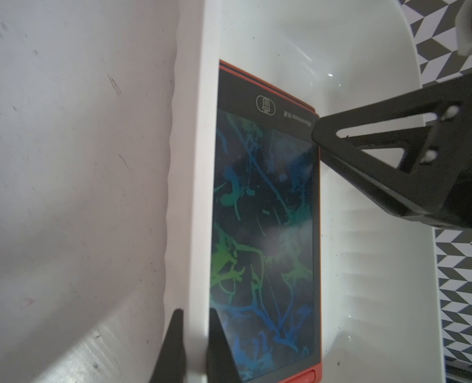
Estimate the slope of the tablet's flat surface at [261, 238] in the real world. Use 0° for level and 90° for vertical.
12°
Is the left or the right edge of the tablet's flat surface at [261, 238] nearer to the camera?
left
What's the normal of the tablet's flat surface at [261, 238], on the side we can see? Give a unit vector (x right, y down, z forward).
x=0.63, y=-0.05, z=-0.78
